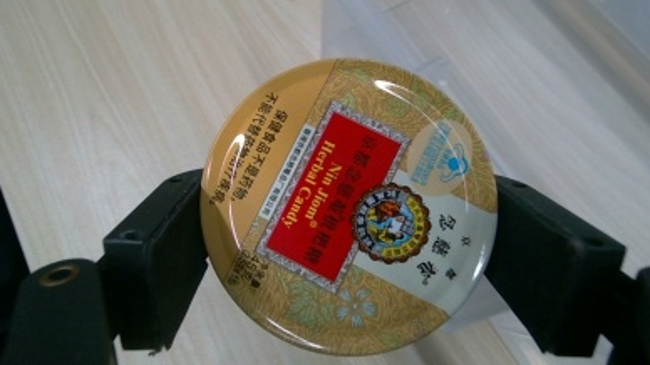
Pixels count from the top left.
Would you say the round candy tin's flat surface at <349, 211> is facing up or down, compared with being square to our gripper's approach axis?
up
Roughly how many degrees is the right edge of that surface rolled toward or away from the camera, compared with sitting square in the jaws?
toward the camera by 2 degrees
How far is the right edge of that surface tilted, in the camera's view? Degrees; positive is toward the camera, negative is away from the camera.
-5
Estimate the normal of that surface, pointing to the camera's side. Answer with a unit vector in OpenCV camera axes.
[0.03, -0.07, -1.00]
